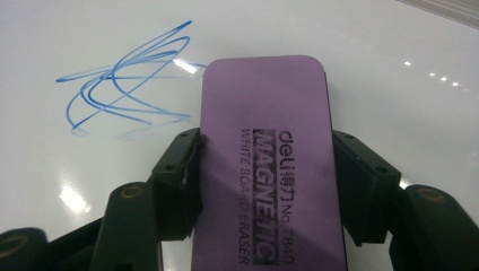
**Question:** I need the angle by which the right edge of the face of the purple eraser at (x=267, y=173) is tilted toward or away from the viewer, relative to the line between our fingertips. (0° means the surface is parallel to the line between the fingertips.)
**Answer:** 6° toward the viewer

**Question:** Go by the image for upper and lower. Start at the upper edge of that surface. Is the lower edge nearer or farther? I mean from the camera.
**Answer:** nearer

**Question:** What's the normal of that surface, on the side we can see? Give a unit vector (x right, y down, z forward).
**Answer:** [-0.10, -0.30, -0.95]

